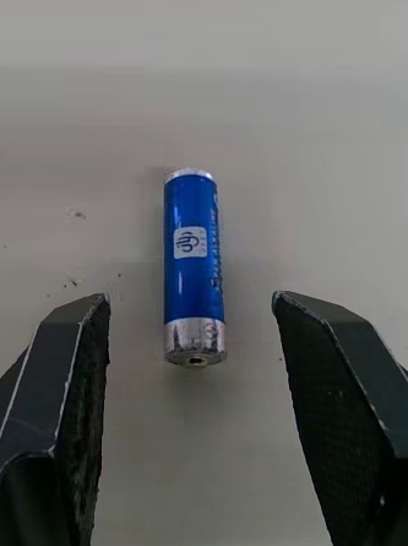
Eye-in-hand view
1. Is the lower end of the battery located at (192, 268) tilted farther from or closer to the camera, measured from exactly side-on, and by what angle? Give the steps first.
Ends: lower (195, 367); upper (189, 168)
Axis, upper to lower (right, down, forward): (0.04, 0.90, -0.43)
Result: Closer to the camera by 27°
